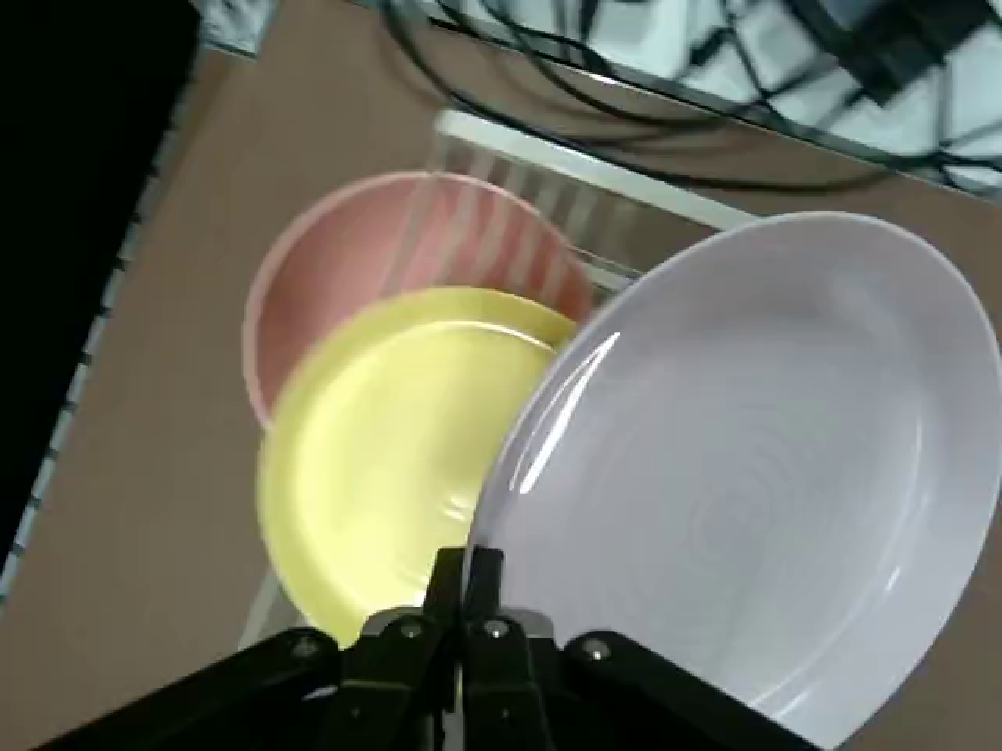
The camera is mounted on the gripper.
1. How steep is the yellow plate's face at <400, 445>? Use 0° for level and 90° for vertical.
3 degrees
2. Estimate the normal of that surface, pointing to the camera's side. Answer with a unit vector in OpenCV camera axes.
(0.00, -0.05, -1.00)
